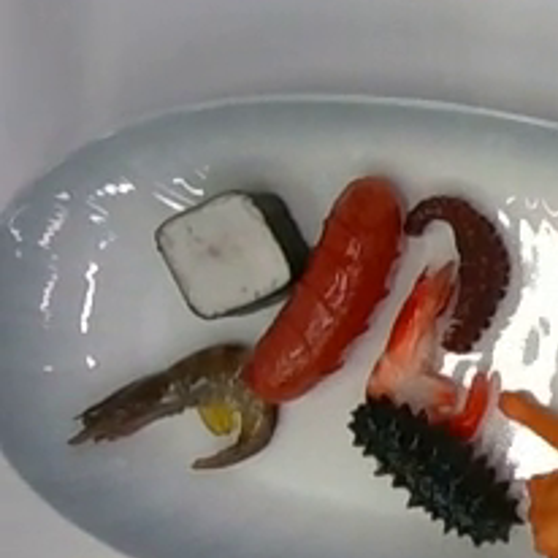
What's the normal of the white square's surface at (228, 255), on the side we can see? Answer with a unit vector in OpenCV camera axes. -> [-0.45, 0.04, -0.89]
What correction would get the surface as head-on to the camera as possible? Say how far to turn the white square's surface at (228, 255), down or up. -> turn it 1° up
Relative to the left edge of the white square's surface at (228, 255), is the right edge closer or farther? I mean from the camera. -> closer
